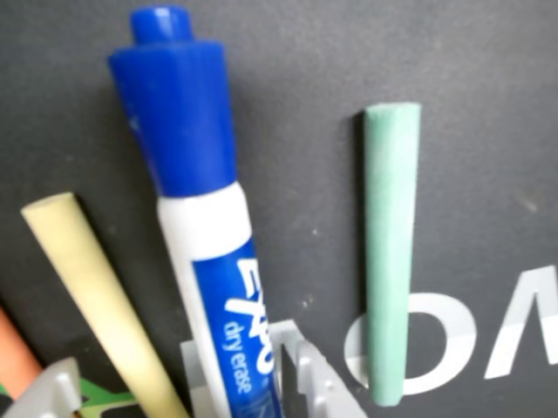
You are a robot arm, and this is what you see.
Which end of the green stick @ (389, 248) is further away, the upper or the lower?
lower

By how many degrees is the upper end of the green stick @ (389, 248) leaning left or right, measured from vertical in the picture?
1° right

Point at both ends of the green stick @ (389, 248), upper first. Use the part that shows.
(391, 103) and (388, 407)

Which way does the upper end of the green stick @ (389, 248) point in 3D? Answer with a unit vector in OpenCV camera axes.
[-0.14, -0.91, -0.39]

